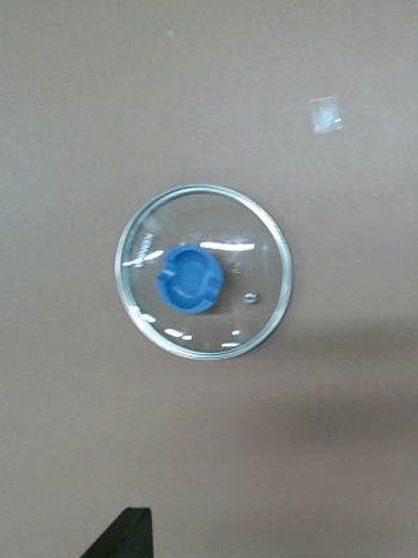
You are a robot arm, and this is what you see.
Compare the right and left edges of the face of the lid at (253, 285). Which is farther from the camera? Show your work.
Normal (right, down, forward): (-0.29, 0.12, -0.95)
Result: The left edge
